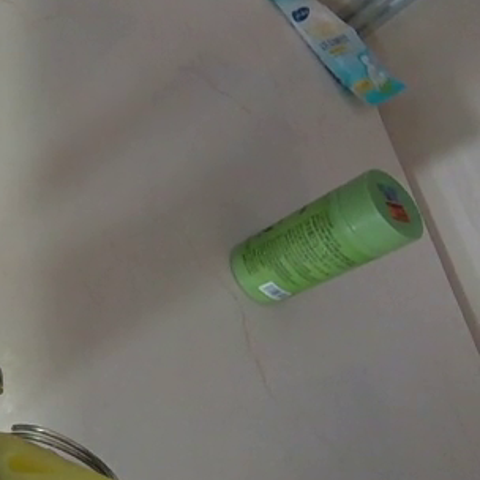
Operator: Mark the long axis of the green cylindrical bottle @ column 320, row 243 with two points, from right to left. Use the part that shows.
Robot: column 409, row 195 and column 240, row 286
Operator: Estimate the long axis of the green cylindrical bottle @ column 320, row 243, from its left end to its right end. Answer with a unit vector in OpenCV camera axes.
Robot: (0.70, -0.47, -0.54)
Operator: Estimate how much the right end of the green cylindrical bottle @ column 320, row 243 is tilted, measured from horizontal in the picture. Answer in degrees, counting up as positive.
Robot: 28
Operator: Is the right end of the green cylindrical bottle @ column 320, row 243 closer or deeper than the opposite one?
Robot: Closer.
